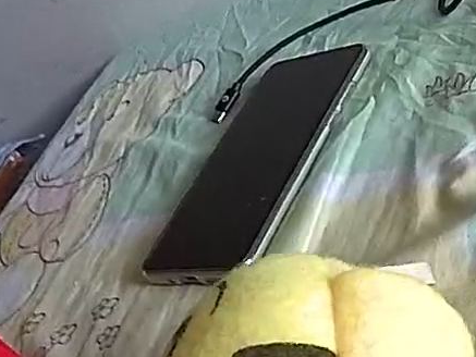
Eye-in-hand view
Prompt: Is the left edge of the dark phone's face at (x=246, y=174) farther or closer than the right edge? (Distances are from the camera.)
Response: Farther.

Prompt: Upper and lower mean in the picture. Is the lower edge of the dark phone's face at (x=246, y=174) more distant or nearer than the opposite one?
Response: Nearer.

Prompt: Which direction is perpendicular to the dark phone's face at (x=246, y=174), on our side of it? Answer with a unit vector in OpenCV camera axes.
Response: x=-0.55, y=-0.69, z=-0.48

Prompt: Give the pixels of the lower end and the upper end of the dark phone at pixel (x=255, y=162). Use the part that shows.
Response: (x=168, y=292) and (x=344, y=33)

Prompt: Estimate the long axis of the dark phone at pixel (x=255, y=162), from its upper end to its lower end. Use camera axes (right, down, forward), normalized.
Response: x=-0.49, y=0.73, z=-0.48

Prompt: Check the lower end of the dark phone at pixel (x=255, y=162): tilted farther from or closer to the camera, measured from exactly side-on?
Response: Closer.

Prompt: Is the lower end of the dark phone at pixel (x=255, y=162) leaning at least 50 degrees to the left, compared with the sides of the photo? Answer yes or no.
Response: No.

